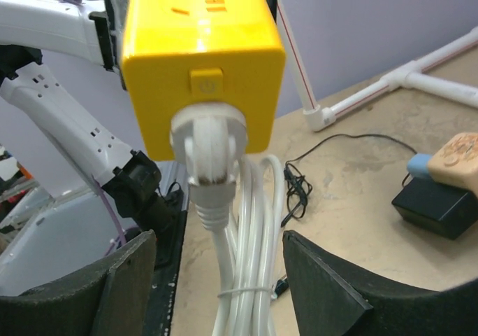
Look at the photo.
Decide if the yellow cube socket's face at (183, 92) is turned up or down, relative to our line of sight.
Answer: down
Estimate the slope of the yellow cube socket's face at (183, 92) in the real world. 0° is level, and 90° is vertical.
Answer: 68°
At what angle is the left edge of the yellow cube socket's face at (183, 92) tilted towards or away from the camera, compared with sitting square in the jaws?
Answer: towards by 7°
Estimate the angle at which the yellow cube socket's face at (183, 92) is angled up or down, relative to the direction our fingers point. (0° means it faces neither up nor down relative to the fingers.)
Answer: down by 8°
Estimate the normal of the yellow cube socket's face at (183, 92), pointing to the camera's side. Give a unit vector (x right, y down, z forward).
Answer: [0.15, 0.80, -0.58]
